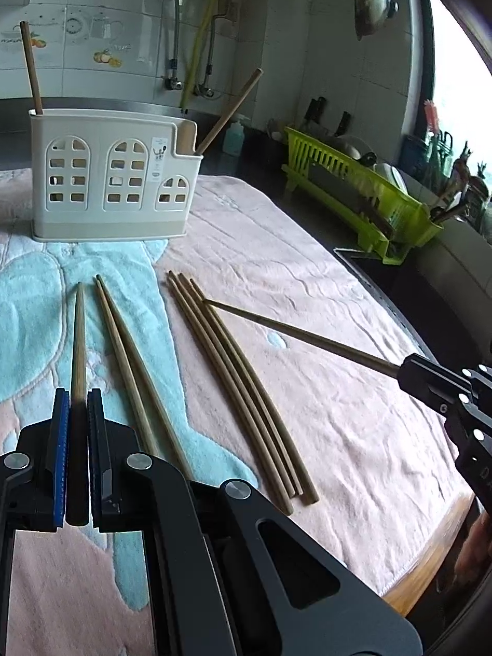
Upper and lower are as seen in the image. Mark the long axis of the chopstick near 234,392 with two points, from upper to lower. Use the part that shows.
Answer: 166,274 and 289,514
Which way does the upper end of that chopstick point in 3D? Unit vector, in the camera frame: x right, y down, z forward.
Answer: [-0.50, -0.71, 0.49]
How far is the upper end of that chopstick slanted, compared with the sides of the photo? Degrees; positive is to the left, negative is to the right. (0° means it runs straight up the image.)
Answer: 27
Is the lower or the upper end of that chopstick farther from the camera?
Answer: the upper end
